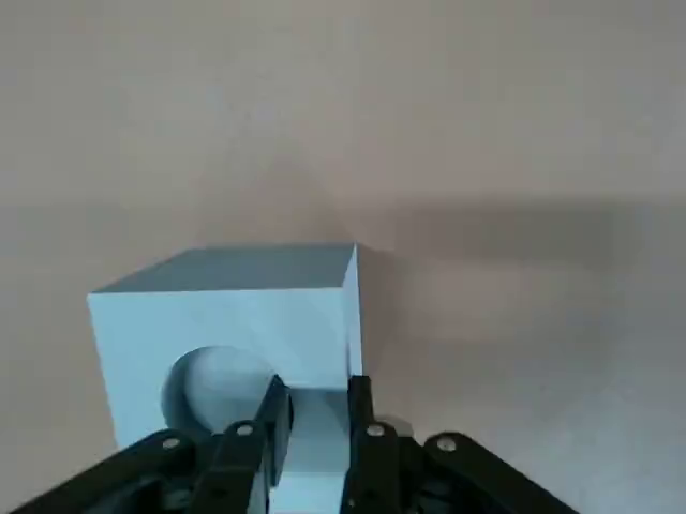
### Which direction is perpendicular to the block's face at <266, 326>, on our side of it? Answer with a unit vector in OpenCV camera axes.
(-0.11, 0.20, -0.97)

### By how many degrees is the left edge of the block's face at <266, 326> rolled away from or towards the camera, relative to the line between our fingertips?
away by 5 degrees

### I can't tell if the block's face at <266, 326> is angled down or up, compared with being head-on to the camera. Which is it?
down

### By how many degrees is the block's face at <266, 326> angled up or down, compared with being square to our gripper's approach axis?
down by 5 degrees

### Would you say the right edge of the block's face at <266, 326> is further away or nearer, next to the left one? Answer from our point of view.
nearer

